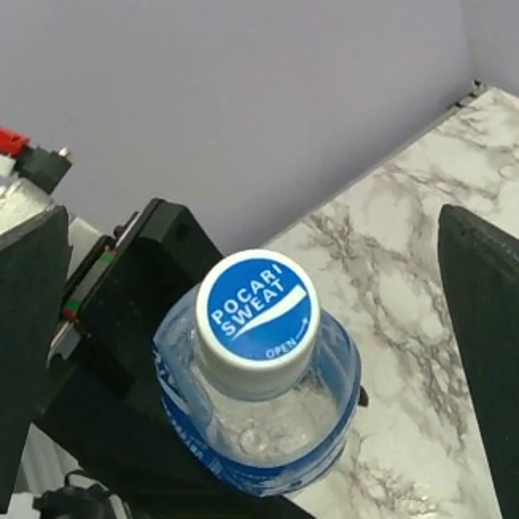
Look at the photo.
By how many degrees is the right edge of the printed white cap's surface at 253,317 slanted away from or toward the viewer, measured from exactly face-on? away from the viewer by 4 deg
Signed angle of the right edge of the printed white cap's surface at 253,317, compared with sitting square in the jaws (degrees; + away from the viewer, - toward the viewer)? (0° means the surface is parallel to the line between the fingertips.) 6
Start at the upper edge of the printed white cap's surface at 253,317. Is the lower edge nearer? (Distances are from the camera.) yes
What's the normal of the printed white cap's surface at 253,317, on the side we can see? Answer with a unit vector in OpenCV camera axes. x=0.07, y=-0.36, z=-0.93
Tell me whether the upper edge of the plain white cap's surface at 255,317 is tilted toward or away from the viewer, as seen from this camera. away from the viewer
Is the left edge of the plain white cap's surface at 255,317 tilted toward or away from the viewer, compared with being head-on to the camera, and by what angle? toward the viewer by 4 deg
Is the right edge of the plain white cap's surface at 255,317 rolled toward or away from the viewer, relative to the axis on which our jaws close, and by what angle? away from the viewer by 6 deg
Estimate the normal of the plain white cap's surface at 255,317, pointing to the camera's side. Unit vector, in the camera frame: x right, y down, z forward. x=0.07, y=-0.36, z=-0.93
